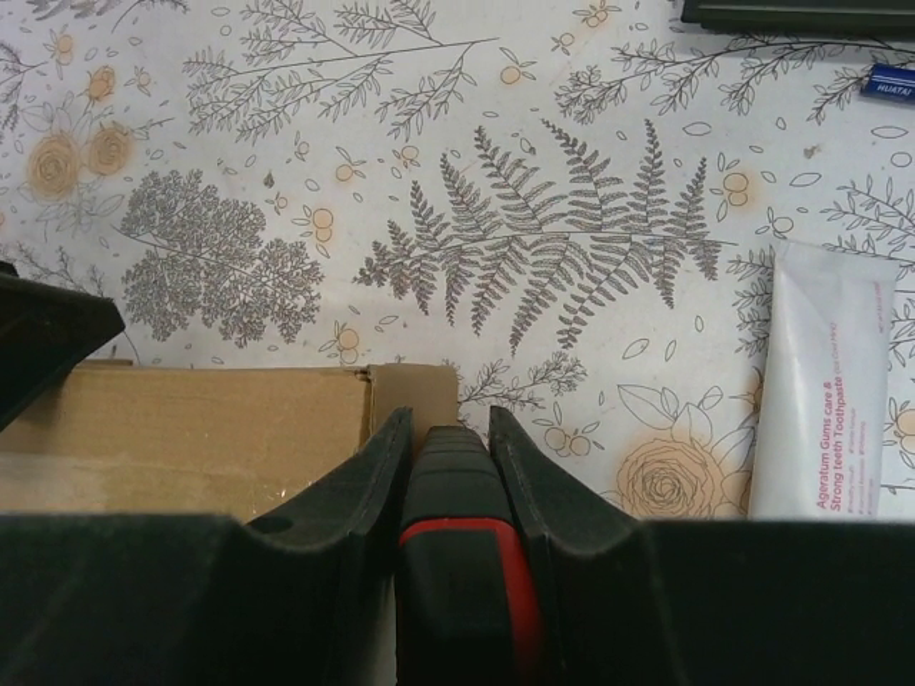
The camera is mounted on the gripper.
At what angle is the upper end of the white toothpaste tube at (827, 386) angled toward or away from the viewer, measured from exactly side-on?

Away by 9°

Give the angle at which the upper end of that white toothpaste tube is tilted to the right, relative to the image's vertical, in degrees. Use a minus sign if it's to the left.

4

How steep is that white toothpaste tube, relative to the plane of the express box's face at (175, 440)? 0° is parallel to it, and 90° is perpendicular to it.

5°

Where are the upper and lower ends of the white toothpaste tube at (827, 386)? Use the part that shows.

(837, 240) and (815, 531)

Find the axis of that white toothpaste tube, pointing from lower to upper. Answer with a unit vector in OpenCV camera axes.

x=0.16, y=-0.98, z=0.14

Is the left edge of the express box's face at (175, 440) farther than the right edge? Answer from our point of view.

Yes

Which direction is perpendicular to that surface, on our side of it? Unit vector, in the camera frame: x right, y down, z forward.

x=-0.26, y=-0.09, z=-0.96

